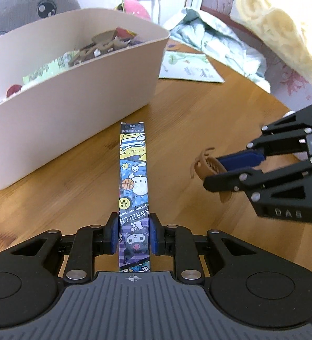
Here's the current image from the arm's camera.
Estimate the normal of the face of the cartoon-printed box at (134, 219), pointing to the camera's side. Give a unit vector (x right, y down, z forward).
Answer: [0.06, -0.47, -0.88]
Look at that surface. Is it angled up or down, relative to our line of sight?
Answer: up
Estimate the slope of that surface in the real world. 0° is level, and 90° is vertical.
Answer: 6 deg
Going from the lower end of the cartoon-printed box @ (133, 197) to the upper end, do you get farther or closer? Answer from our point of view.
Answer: farther
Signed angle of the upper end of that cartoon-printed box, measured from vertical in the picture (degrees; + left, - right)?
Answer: 1
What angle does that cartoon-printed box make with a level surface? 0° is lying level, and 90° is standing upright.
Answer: 2 deg
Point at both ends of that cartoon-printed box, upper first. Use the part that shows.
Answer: (132, 122) and (135, 271)
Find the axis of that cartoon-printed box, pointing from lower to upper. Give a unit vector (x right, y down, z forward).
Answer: [-0.06, -0.89, 0.46]
